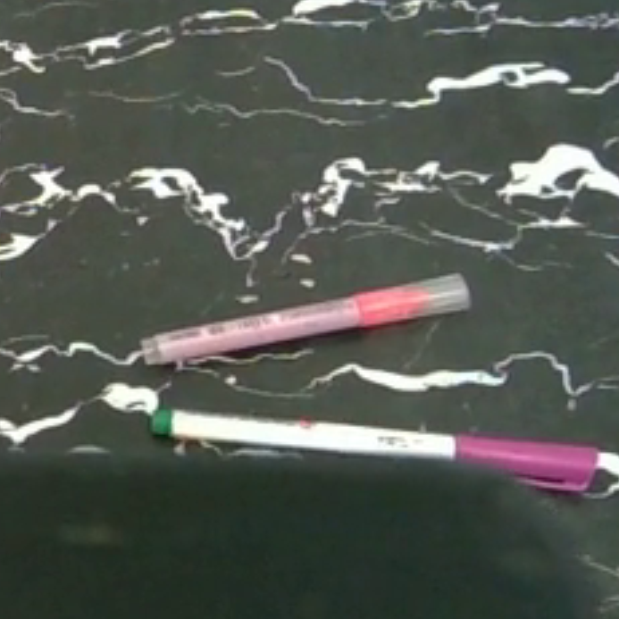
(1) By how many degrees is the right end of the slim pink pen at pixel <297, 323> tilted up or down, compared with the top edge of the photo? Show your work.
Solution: Ends: right <468, 290>; left <141, 353>
Result: 11° up.
